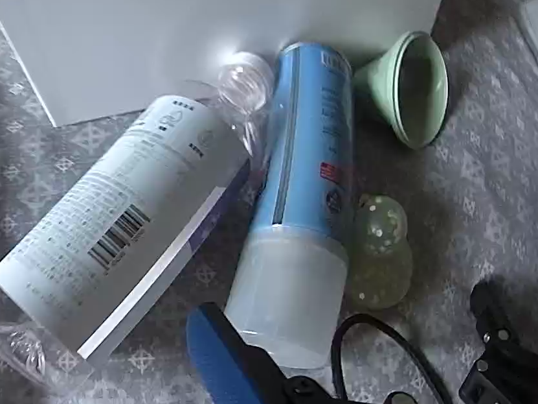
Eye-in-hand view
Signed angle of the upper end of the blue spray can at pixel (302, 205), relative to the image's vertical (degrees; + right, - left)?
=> 7
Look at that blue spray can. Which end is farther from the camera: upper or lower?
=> upper
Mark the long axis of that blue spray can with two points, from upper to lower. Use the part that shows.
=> (308, 43) and (269, 363)
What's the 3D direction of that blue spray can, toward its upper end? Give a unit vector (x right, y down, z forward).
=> x=0.15, y=-0.84, z=0.51
